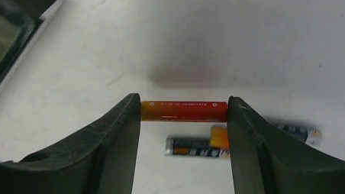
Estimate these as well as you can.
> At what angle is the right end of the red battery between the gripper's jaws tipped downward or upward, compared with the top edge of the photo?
downward by 2 degrees
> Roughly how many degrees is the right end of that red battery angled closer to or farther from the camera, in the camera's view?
closer to the camera by 4 degrees
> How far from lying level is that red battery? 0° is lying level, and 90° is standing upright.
2 degrees
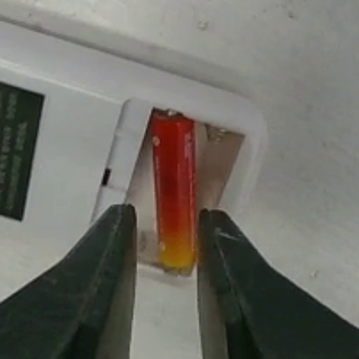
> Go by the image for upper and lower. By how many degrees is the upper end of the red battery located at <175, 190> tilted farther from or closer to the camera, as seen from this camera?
closer to the camera by 33 degrees
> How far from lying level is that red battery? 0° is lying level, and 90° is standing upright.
1 degree
